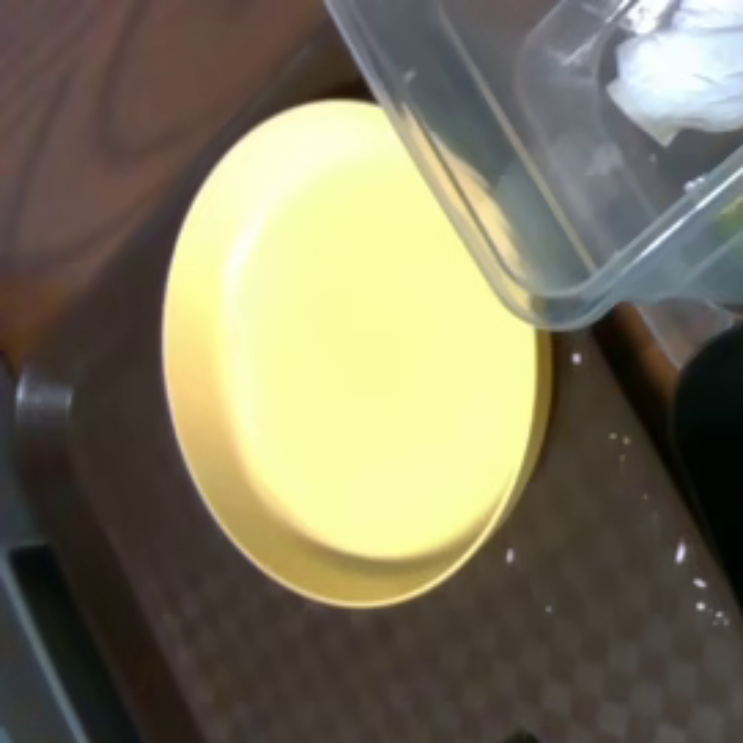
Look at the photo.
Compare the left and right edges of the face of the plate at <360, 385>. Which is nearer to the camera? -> right
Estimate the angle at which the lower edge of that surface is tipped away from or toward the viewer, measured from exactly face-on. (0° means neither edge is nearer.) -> 0 degrees
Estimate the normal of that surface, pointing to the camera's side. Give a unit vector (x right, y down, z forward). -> x=-0.74, y=-0.01, z=-0.68
